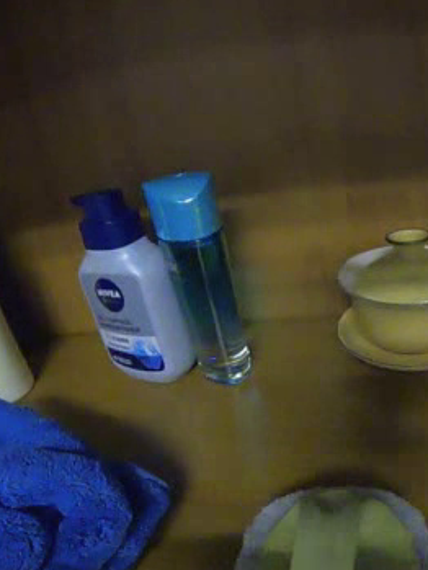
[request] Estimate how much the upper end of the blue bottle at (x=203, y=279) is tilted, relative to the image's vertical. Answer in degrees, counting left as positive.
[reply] 15
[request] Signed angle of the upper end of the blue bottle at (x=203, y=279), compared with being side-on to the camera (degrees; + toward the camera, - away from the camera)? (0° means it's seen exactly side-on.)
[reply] 27
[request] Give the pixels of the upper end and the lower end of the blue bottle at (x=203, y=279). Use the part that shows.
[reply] (x=177, y=174) and (x=232, y=384)
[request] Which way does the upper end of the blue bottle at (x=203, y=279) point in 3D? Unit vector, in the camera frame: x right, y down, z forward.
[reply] [-0.20, -0.87, -0.45]
